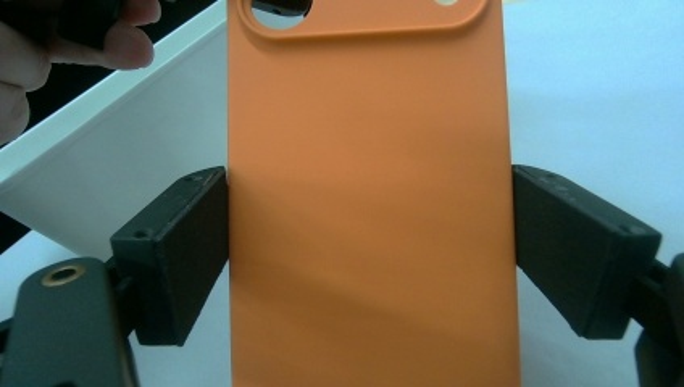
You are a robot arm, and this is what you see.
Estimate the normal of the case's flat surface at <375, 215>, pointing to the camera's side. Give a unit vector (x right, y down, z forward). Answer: x=-0.06, y=-0.19, z=-0.98
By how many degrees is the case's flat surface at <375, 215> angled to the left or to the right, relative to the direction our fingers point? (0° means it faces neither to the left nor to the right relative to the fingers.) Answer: 5 degrees to the left
